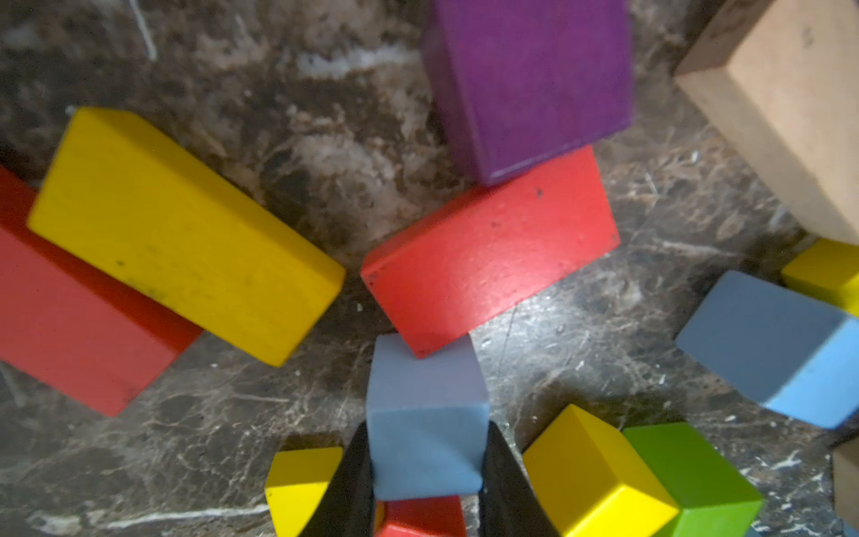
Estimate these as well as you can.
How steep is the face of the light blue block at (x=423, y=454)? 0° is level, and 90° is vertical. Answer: 3 degrees.
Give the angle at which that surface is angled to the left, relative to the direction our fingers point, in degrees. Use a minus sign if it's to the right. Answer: -4
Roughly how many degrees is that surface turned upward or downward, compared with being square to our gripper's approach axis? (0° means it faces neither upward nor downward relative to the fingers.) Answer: Upward by 7 degrees.
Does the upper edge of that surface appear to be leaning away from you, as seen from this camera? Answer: No.
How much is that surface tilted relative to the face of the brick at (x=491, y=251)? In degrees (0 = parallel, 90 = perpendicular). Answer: 3 degrees.
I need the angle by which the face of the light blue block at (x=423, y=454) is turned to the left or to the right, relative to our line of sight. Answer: To the right by 5 degrees.
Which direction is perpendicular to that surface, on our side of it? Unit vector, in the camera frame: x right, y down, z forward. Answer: x=0.08, y=0.35, z=-0.93
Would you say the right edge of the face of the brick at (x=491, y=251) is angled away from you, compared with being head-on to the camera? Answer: Yes.
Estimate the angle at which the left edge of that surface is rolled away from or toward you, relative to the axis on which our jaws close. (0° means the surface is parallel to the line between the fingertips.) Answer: Toward me by 6 degrees.
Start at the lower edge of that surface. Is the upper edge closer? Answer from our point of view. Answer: Yes.
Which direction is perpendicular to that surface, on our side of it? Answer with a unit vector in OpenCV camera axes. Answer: x=0.11, y=0.38, z=-0.92
